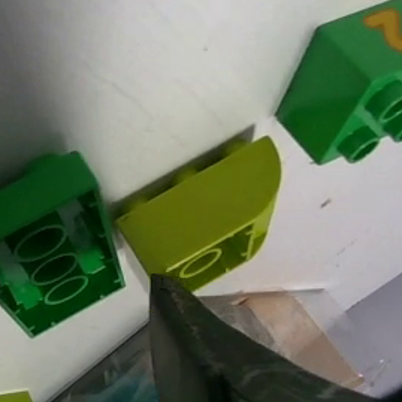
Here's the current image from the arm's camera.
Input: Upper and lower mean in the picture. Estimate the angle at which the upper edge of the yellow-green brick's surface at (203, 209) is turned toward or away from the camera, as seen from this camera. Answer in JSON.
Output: {"direction": "away", "degrees": 19}
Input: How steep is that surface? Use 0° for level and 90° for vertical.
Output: 85 degrees.
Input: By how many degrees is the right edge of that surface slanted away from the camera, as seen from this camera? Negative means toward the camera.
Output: -1
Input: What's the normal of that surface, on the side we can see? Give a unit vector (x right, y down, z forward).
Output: x=-0.02, y=-0.33, z=-0.94
